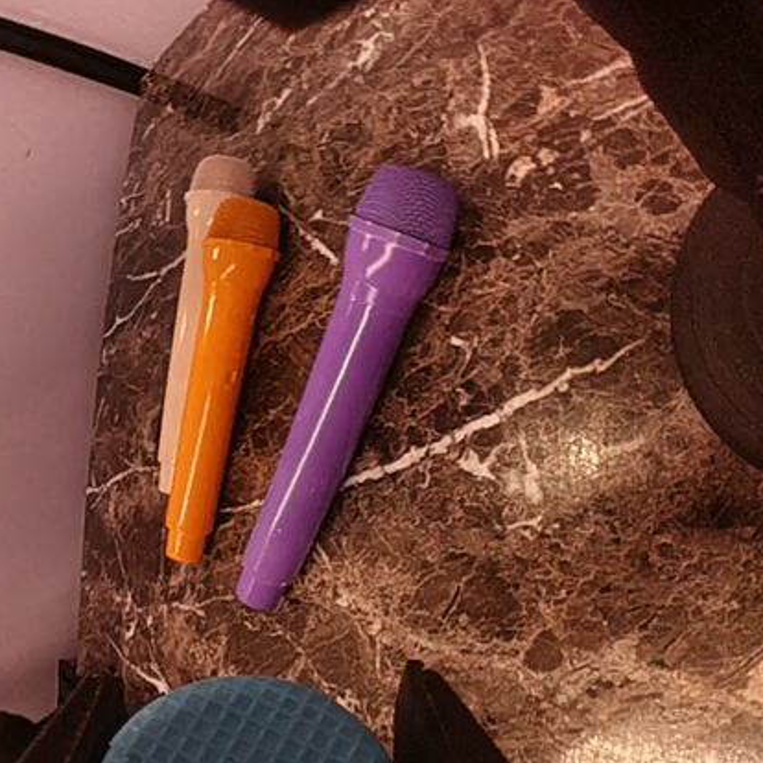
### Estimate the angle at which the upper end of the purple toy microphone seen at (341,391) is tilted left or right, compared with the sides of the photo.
right by 21 degrees

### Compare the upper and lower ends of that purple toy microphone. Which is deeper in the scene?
the lower end

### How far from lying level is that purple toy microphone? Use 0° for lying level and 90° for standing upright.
5 degrees

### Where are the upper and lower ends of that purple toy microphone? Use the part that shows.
(422,171) and (253,608)

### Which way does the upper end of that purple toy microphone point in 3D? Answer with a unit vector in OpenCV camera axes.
(0.36, -0.90, -0.26)

